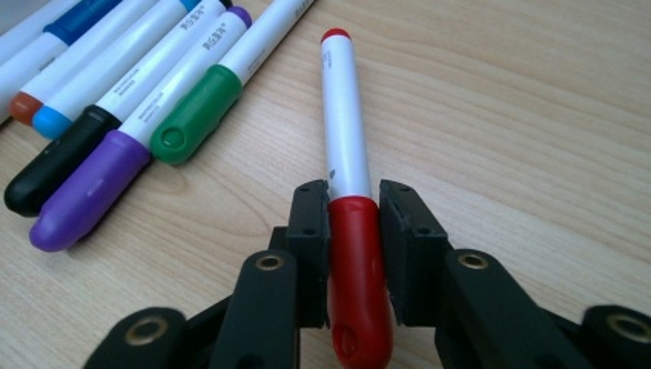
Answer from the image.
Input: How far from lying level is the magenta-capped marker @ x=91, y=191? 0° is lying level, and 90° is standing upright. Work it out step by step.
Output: Ends: upper x=136, y=141; lower x=39, y=248
Axis, lower to upper (right, down, forward): x=0.43, y=-0.79, z=0.43
Up: x=0.02, y=-0.46, z=-0.89
Result: 1 degree
